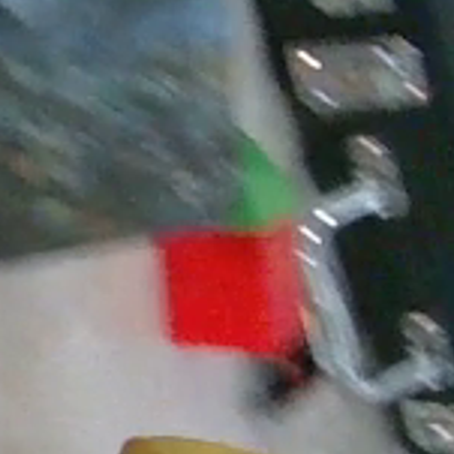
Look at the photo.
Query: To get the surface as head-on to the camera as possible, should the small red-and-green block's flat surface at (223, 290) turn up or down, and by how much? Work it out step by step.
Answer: Normal (right, down, forward): (-0.32, 0.20, -0.93)
Result: Turn it 15 deg up
